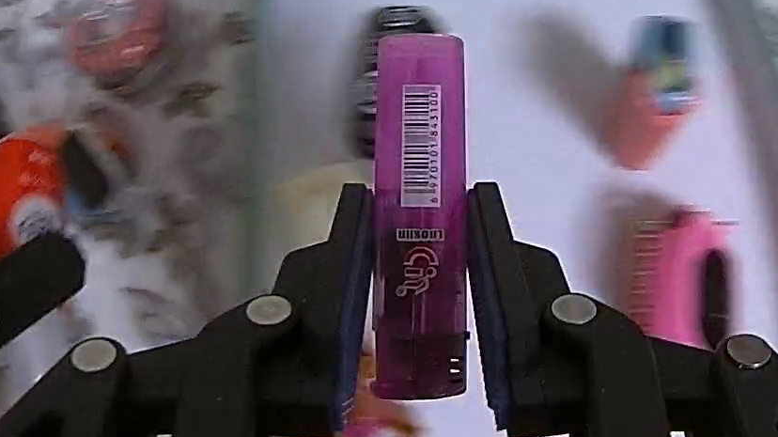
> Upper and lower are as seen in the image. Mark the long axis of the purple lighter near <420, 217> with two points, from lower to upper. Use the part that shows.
<418, 399> and <421, 34>
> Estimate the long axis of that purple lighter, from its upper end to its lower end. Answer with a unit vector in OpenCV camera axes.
x=-0.02, y=1.00, z=0.00
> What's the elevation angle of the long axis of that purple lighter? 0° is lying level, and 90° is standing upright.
11°
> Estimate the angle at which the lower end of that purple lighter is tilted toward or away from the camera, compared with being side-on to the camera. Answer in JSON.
{"direction": "none", "degrees": 0}
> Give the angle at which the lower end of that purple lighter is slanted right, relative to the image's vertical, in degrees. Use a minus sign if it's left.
-1
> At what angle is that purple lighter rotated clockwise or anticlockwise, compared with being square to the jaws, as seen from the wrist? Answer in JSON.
{"direction": "clockwise", "degrees": 1}
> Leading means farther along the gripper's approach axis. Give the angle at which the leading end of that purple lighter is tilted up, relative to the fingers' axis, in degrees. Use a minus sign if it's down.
58
